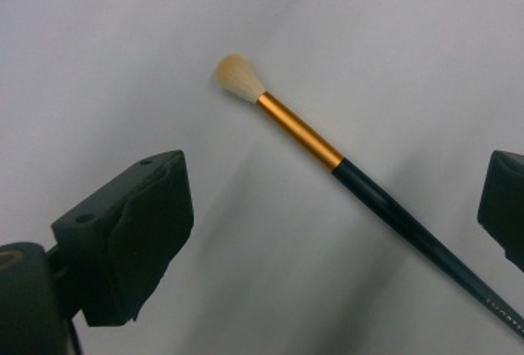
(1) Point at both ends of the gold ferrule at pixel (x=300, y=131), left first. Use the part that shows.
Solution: (x=260, y=96) and (x=337, y=165)
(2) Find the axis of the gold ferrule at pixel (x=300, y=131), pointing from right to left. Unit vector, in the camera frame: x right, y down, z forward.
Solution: [-0.74, -0.66, 0.10]
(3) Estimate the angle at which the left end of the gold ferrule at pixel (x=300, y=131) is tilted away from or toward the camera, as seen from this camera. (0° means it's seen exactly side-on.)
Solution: away from the camera by 6°
